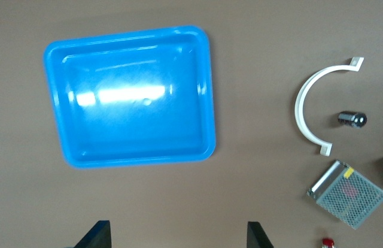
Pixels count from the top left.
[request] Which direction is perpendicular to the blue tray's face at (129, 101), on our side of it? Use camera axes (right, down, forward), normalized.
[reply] x=-0.06, y=0.13, z=-0.99
